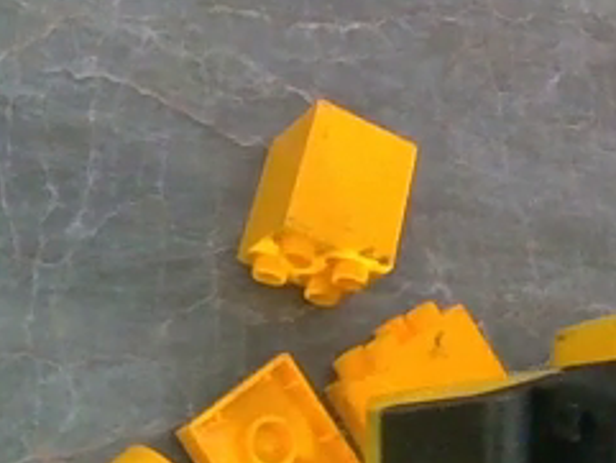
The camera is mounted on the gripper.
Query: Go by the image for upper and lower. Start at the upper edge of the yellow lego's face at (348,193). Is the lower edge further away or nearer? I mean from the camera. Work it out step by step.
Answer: Normal (right, down, forward): (0.44, -0.29, -0.85)
Result: Nearer.
